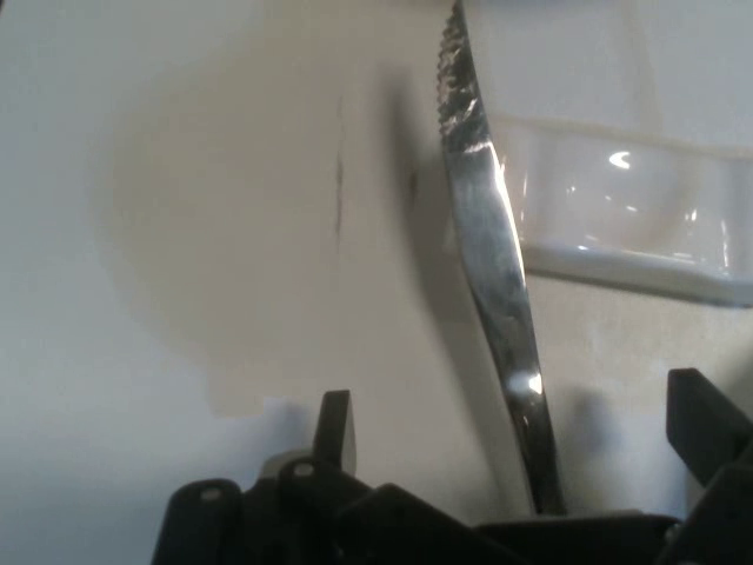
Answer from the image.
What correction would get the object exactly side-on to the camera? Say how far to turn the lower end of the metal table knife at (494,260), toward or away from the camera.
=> Turn it toward the camera by 3°
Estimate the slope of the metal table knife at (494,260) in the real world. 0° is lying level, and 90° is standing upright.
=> 13°
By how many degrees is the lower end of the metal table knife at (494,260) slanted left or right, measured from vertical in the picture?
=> Right by 12°
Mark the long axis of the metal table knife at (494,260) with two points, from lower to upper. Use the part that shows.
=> (551,515) and (439,6)
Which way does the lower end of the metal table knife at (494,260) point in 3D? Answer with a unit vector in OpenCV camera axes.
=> x=0.22, y=0.97, z=0.03
